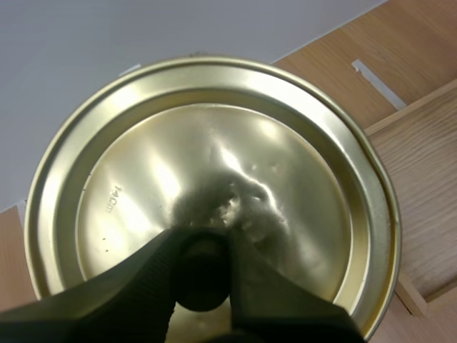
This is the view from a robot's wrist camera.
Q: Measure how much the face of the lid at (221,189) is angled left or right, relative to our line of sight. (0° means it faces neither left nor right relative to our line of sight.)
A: 3 degrees left
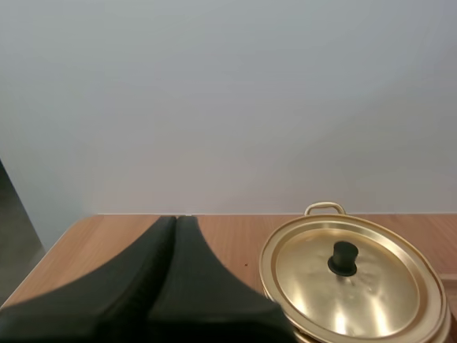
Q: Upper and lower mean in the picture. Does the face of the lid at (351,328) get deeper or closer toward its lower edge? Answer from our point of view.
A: Closer
